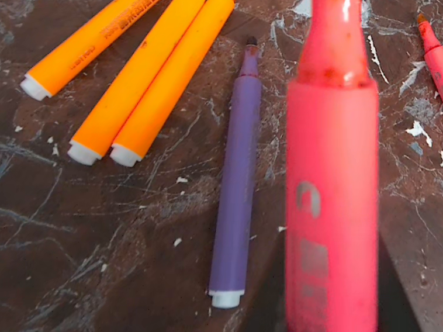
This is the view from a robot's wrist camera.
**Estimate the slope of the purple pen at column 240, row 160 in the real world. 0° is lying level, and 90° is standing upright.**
0°

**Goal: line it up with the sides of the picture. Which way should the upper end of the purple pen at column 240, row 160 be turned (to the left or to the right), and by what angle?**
turn it 5° left

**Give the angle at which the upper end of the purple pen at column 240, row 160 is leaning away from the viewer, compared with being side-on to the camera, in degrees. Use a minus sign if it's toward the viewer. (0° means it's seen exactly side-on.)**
11

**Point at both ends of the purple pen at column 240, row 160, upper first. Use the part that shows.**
column 252, row 37 and column 226, row 308

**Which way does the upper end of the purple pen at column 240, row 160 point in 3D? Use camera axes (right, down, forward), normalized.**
x=0.08, y=-0.98, z=0.16

